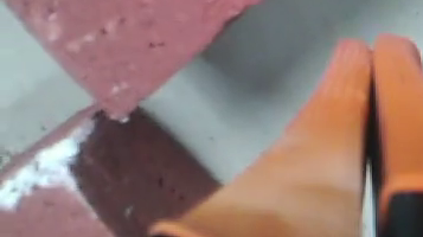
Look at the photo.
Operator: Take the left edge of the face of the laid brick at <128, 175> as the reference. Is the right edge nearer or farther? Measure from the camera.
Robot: farther
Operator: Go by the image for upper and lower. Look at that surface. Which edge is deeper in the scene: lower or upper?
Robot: the upper edge
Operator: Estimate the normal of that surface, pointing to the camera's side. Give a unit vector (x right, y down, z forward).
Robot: x=0.75, y=-0.55, z=-0.37
